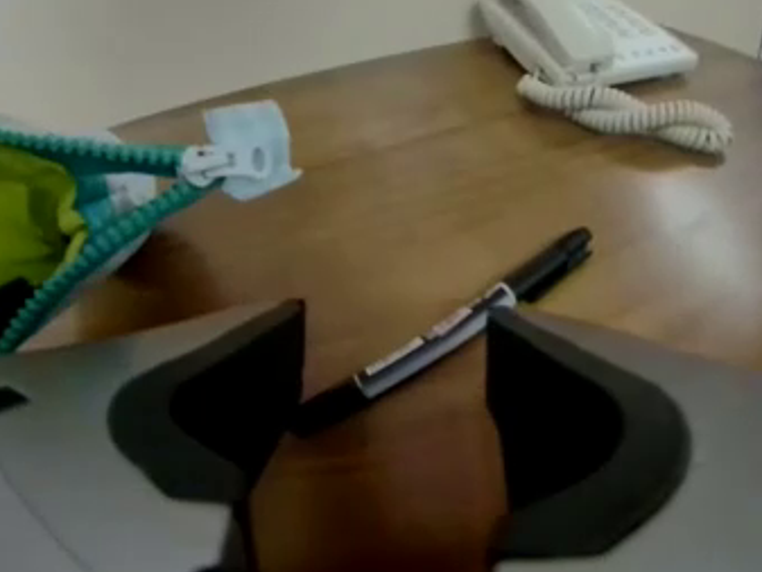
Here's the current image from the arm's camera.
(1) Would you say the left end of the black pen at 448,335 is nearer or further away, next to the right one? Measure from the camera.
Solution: nearer
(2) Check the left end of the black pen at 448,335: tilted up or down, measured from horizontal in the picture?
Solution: down
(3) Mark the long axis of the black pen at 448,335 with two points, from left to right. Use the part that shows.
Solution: 289,424 and 588,230
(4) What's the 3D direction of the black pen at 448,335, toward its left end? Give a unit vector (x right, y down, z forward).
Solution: x=-0.87, y=0.48, z=-0.12
